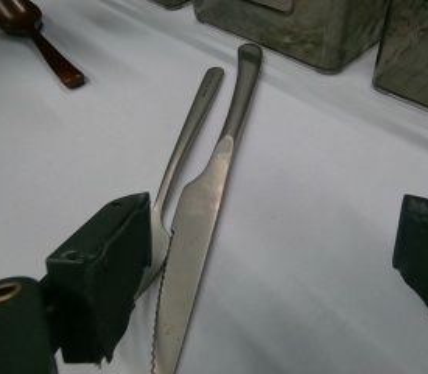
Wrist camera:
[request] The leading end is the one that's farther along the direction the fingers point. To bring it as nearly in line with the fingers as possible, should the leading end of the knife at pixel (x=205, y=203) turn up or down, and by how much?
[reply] turn it down by 34°
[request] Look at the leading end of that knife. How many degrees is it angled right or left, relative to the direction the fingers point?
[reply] right by 14°
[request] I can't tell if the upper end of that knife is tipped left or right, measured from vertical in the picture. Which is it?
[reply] right
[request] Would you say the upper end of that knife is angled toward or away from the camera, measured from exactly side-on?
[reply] away from the camera
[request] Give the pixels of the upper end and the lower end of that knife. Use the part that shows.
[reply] (x=258, y=46) and (x=149, y=372)
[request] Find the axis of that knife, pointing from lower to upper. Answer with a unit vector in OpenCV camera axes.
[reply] (0.25, -0.77, 0.59)
